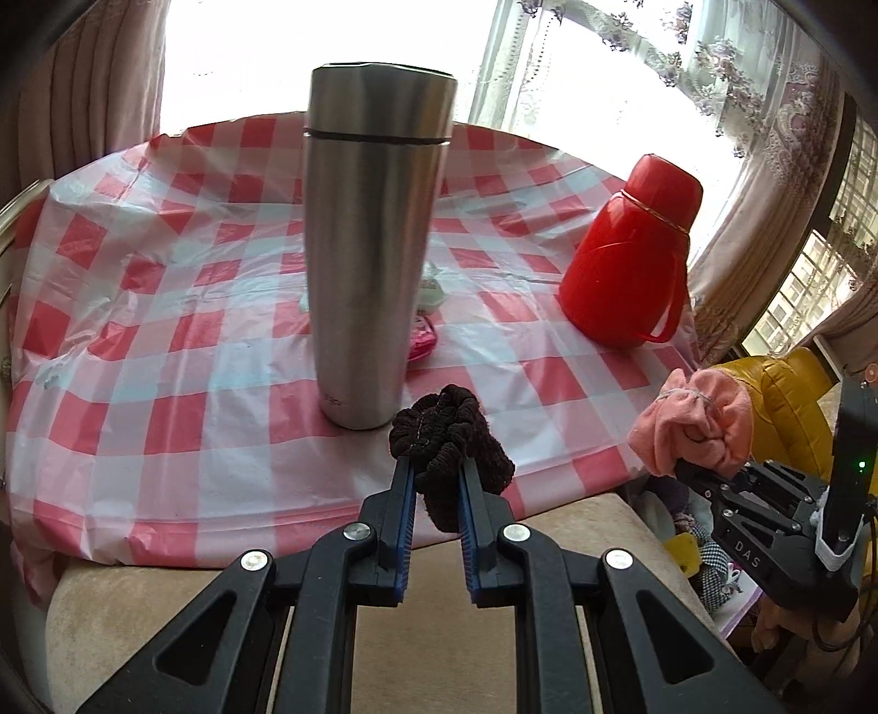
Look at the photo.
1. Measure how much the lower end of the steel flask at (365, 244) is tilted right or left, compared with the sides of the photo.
5 degrees left
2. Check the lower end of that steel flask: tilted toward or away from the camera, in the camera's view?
Away
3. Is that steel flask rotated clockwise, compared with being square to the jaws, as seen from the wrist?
Yep
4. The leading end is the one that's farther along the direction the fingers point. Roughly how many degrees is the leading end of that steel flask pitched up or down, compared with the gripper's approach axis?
57 degrees down
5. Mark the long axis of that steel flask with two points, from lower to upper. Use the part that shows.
(357, 430) and (390, 63)
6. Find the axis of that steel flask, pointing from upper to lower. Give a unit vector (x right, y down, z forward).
x=-0.20, y=0.70, z=0.69
